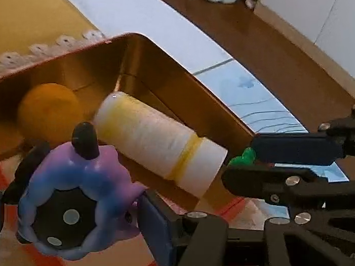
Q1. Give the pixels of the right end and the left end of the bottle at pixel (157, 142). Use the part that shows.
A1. (215, 177) and (100, 106)

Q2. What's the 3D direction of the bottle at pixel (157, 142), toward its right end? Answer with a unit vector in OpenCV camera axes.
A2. [0.85, 0.51, -0.13]

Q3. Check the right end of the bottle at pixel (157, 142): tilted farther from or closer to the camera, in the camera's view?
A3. closer

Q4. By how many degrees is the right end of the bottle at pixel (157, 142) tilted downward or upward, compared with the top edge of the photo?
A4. 32° down

